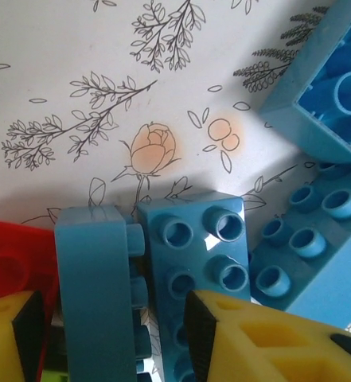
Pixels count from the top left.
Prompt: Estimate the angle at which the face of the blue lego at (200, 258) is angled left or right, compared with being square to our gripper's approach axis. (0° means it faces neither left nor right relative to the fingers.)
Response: 7 degrees right

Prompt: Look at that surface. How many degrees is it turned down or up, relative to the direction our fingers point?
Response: 23 degrees up

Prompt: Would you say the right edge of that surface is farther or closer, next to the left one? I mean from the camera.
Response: farther

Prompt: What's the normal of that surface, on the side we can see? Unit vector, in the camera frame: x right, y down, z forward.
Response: (0.30, 0.05, -0.95)

